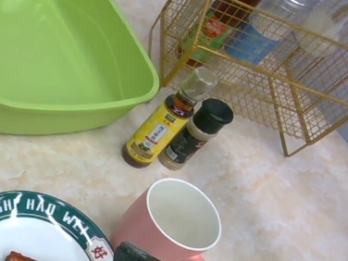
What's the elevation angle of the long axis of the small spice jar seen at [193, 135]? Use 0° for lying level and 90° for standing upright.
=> 87°
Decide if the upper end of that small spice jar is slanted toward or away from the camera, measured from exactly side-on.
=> toward the camera
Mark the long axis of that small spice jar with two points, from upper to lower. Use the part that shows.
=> [225, 103] and [164, 165]
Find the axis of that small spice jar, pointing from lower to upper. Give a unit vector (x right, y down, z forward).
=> x=0.53, y=-0.65, z=-0.54
